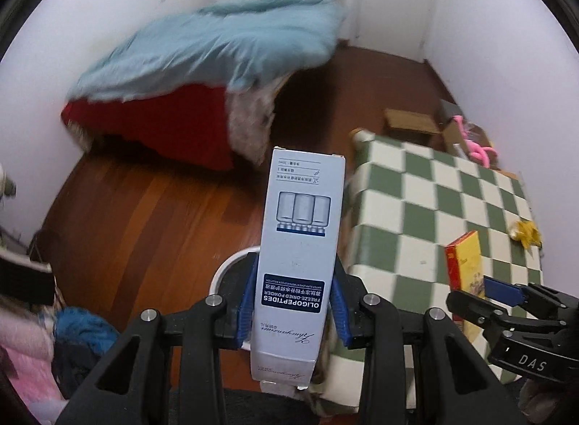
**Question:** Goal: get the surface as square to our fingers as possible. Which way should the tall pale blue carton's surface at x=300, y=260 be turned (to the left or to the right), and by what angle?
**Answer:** Turn it right by 9 degrees.

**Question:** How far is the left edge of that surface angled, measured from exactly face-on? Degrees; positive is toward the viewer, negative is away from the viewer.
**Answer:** -5

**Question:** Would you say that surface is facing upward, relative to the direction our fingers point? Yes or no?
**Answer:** Yes.

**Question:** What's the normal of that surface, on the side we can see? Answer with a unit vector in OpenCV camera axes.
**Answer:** [-0.14, -0.08, -0.99]

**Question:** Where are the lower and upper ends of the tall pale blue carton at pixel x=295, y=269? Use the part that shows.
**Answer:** x=278, y=386 and x=310, y=150

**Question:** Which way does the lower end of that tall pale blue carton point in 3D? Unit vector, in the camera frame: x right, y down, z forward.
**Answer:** [-0.13, 0.99, -0.04]

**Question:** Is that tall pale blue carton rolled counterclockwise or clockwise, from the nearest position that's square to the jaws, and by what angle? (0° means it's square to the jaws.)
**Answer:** CW by 7 degrees.

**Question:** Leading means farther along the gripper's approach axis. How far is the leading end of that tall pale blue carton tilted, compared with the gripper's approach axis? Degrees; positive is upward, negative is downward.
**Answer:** 69

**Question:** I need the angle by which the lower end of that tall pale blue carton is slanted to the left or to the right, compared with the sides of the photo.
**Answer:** Left by 8 degrees.

